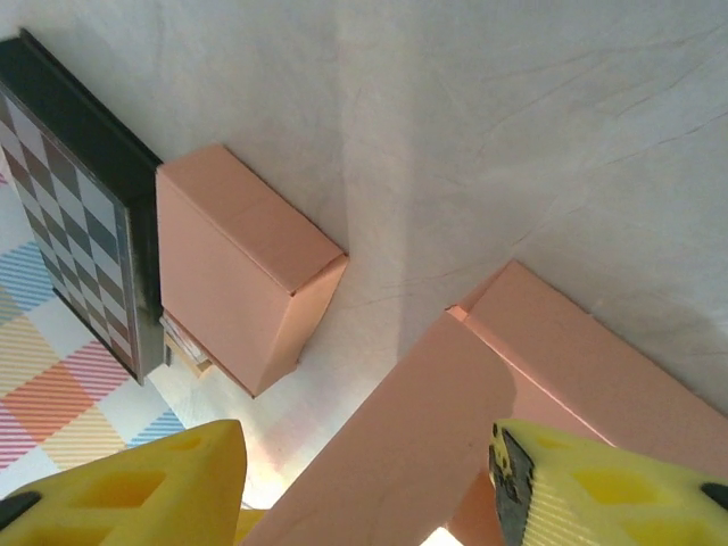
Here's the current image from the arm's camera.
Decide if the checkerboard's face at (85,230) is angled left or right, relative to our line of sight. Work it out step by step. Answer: Normal (right, down, forward): [-0.58, 0.52, -0.63]
Result: Left.
